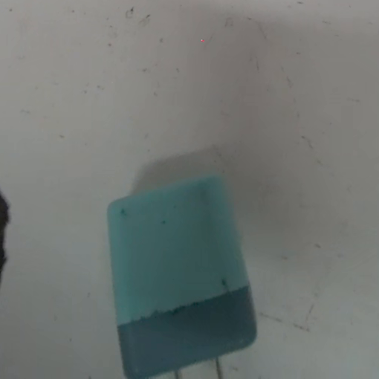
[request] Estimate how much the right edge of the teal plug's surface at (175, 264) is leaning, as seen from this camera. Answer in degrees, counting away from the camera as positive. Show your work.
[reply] Normal (right, down, forward): [-0.12, -0.08, -0.99]
Result: -8
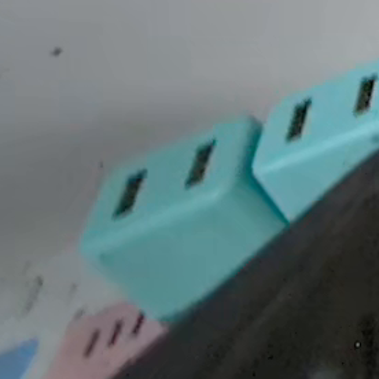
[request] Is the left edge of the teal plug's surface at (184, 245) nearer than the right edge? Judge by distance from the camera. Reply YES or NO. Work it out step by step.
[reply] Normal (right, down, forward): [-0.12, 0.79, -0.60]
Result: NO
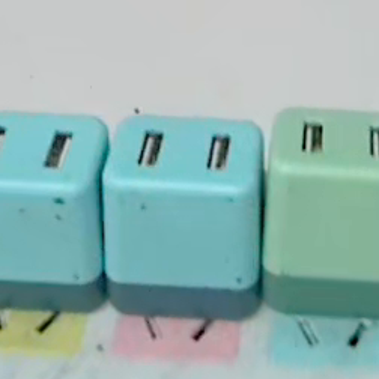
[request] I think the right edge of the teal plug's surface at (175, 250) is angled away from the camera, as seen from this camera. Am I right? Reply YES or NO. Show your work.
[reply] Normal (right, down, forward): [-0.15, 0.69, -0.70]
Result: NO
